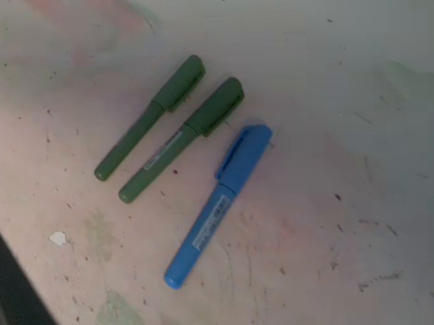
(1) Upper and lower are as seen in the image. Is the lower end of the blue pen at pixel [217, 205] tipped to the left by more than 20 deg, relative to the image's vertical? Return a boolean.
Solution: true
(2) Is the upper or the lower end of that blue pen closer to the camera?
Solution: the lower end
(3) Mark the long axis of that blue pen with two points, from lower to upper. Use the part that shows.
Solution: [170, 286] and [263, 124]
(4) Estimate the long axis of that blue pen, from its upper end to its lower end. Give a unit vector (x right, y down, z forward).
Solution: x=-0.48, y=0.79, z=-0.37
